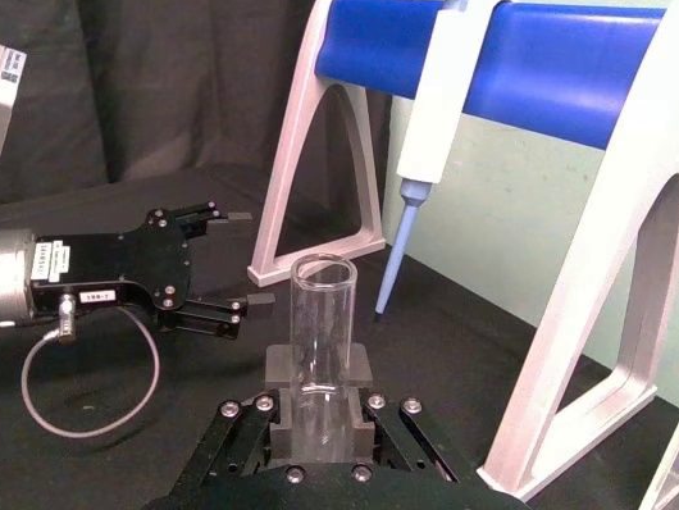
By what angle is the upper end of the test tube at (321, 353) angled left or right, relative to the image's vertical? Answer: 1 degree left
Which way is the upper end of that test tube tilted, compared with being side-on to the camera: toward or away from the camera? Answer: toward
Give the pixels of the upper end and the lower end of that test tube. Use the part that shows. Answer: (320, 254) and (322, 462)
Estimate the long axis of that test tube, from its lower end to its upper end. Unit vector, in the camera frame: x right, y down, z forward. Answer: [0.00, -0.95, -0.30]
